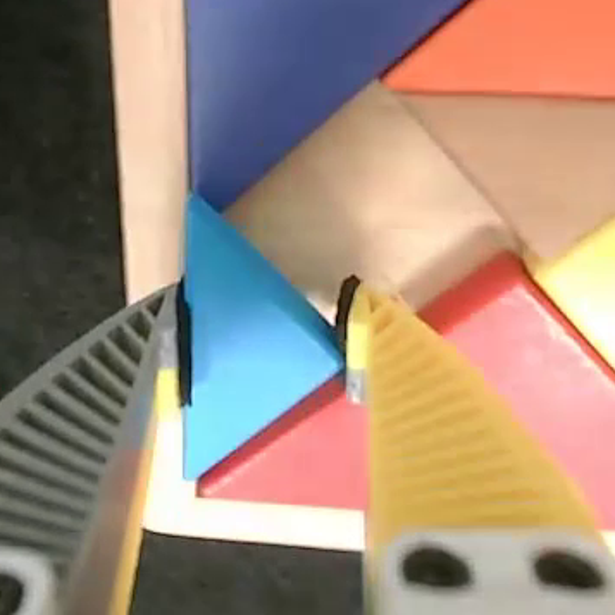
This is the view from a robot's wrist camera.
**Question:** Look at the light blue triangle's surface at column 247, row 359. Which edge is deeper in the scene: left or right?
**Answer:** left

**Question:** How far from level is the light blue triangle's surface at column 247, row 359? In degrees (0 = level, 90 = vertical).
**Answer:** 1°

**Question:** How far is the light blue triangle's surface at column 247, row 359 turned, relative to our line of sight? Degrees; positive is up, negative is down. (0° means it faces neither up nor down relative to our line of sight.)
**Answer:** -35

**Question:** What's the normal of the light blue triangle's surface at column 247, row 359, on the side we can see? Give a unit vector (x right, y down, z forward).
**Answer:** [-0.07, 0.52, -0.85]

